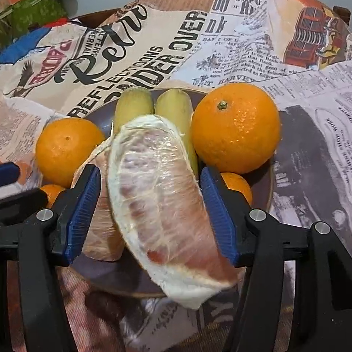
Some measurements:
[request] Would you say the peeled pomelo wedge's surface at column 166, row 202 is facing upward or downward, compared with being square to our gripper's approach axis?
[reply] up
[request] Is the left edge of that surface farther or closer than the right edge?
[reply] closer
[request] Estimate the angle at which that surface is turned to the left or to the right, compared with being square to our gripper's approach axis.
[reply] 9 deg right
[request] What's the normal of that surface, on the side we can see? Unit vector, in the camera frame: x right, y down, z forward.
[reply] [0.23, -0.23, -0.94]
